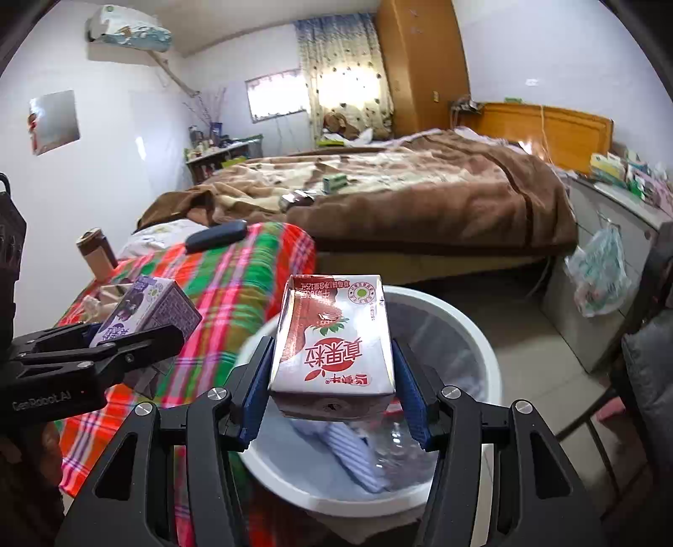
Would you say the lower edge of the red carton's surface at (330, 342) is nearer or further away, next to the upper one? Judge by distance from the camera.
nearer
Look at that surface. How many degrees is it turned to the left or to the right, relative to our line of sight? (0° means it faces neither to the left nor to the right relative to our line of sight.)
left by 4°
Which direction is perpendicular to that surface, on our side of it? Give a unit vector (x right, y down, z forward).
(-0.04, -0.77, -0.63)
